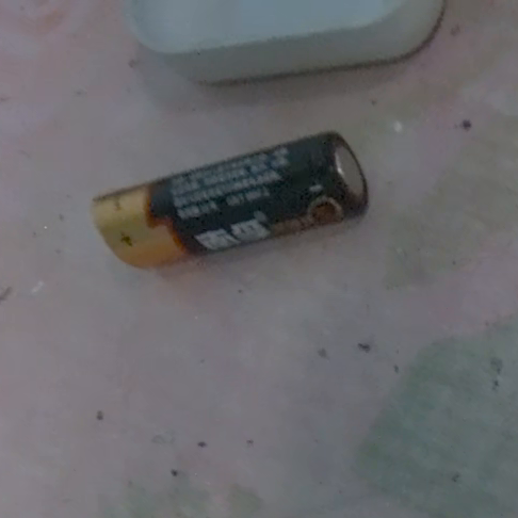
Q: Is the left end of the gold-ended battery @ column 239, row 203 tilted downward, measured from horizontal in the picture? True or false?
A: true
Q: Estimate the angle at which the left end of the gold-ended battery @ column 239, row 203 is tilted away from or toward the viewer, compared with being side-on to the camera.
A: 31 degrees away
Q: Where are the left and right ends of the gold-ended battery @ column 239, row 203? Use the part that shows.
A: column 105, row 244 and column 361, row 167
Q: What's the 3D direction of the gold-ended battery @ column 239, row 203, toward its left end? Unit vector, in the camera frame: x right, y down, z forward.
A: [-0.80, 0.32, 0.51]
